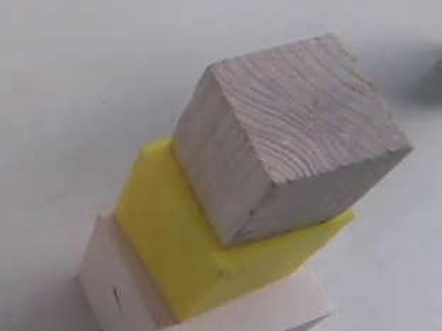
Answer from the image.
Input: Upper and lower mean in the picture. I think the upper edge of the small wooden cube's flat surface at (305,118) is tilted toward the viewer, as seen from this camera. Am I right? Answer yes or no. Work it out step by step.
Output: Normal (right, down, forward): [0.31, -0.51, -0.81]
Result: No
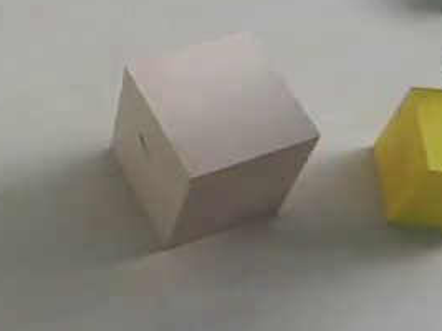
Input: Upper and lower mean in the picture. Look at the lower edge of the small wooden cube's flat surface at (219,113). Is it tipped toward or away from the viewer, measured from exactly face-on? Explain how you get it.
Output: Normal (right, down, forward): [0.22, -0.56, -0.80]
Result: Toward
